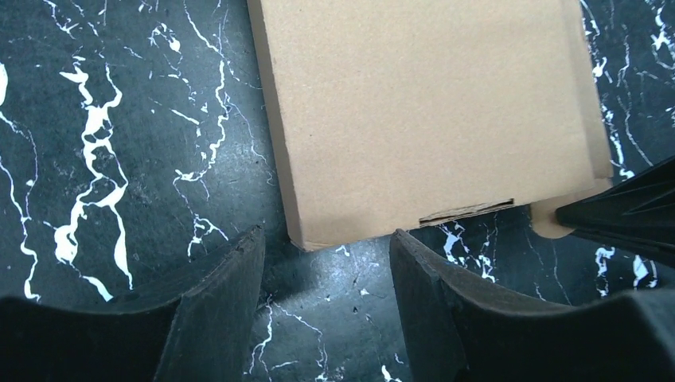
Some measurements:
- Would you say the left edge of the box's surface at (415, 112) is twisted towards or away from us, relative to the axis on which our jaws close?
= Towards.
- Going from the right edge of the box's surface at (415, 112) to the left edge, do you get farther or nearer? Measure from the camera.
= Nearer.
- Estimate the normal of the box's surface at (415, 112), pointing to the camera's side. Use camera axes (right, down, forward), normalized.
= (0.26, -0.06, -0.96)
